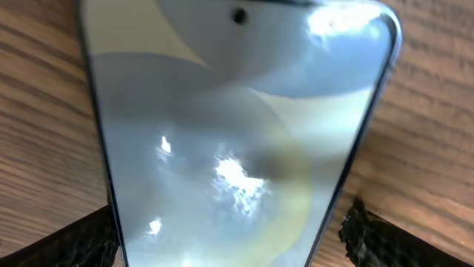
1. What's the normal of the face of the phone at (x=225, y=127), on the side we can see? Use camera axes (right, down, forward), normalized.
(-0.02, 0.45, -0.89)
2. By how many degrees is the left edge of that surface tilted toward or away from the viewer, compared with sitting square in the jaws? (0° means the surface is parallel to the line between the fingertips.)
Away from the viewer by 1°
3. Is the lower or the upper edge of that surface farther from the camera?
The lower edge
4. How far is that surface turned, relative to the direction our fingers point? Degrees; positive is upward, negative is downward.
-1
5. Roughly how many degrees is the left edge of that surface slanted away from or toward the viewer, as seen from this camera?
Away from the viewer by 4°
